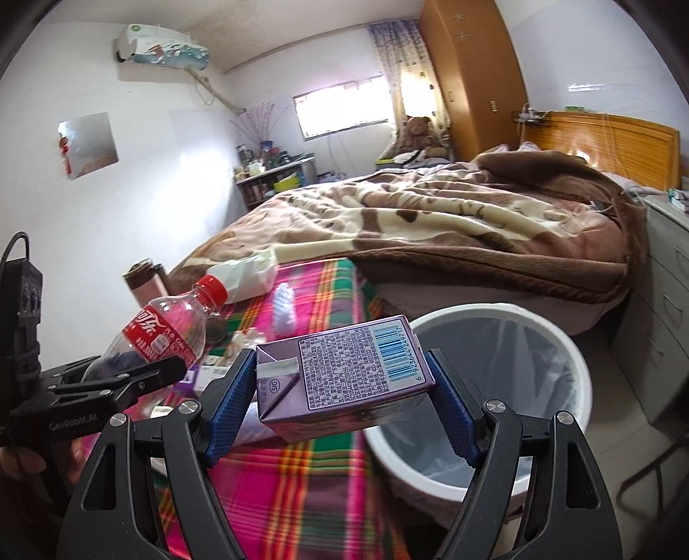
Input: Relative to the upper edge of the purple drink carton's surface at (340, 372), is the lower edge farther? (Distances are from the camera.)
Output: No
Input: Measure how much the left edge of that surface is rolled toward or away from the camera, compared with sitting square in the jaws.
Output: Away from the camera by 5 degrees
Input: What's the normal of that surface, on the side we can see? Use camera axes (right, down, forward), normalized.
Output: (-0.06, -0.65, -0.76)
